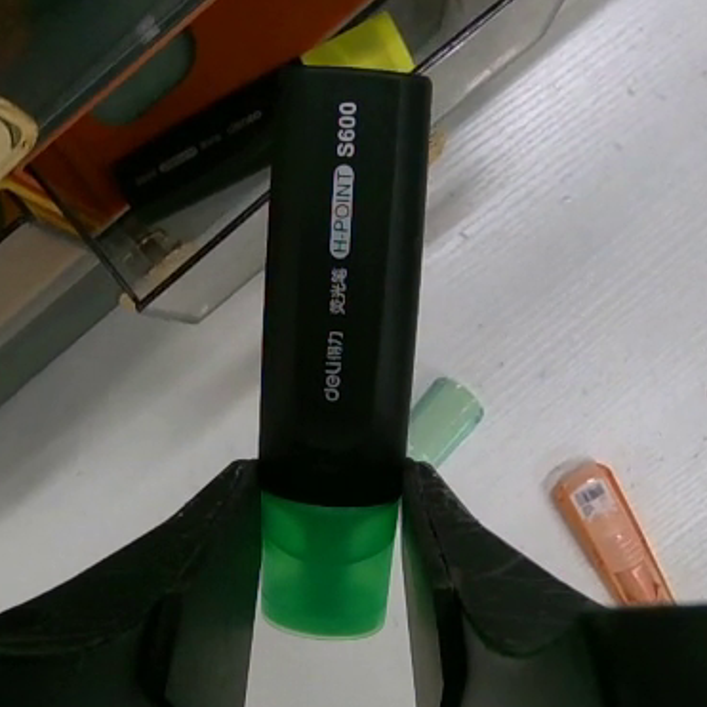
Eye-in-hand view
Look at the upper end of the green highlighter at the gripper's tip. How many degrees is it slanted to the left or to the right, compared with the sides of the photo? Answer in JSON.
{"direction": "right", "degrees": 2}
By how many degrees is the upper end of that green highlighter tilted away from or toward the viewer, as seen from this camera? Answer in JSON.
{"direction": "toward", "degrees": 20}
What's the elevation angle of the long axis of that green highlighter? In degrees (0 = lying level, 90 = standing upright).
18 degrees
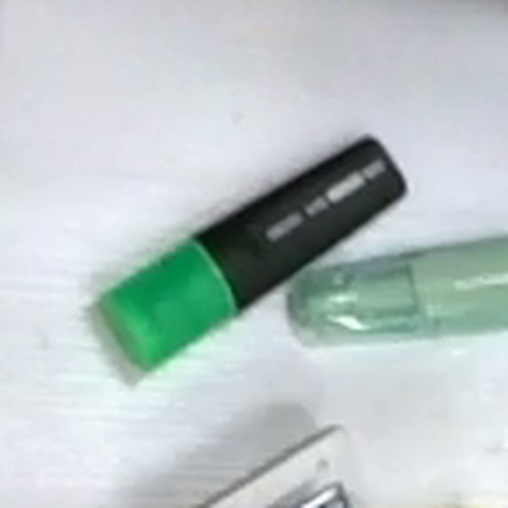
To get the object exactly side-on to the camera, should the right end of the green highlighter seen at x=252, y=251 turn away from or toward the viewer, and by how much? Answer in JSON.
{"turn": "toward", "degrees": 24}
